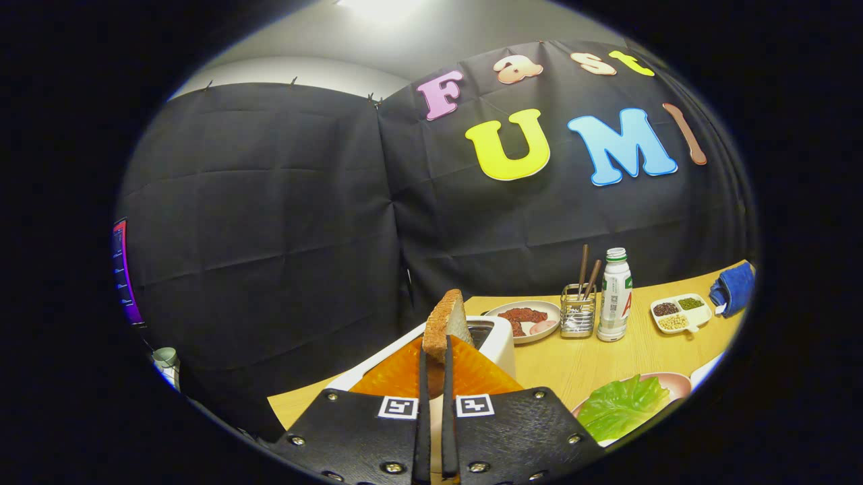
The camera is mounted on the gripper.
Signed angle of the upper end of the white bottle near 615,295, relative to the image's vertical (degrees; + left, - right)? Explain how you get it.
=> Ends: upper 617,248; lower 606,341
Result: -7
